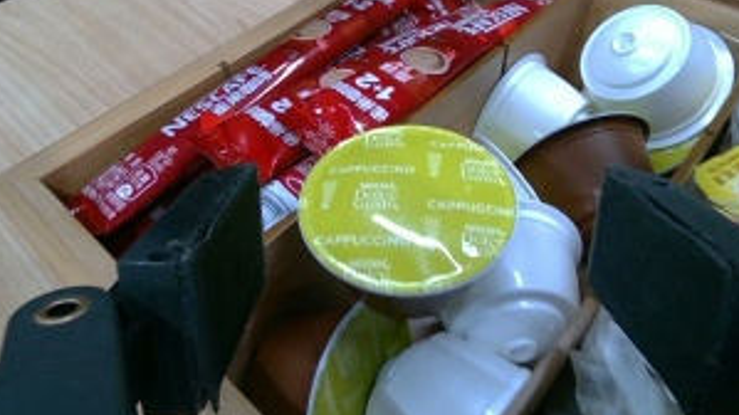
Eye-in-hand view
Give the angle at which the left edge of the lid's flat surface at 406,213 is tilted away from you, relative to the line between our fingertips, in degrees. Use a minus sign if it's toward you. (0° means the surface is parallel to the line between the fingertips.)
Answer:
2
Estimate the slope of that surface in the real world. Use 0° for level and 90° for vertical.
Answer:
2 deg
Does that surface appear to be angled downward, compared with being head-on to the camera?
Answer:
Nope
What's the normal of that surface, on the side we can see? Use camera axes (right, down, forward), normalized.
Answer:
[-0.04, -0.61, -0.79]
